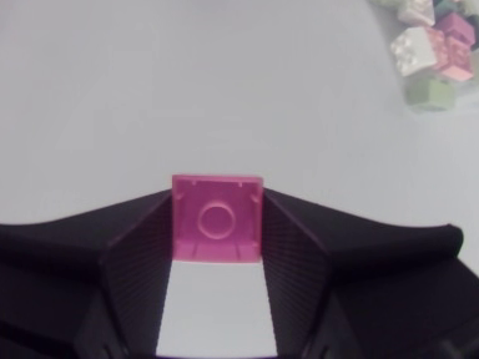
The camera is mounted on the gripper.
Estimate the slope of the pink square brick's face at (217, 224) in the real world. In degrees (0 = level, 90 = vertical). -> 6 degrees
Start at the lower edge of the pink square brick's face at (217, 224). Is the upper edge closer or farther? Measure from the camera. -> closer
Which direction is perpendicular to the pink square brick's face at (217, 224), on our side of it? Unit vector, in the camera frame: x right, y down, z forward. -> [0.01, 0.11, -0.99]
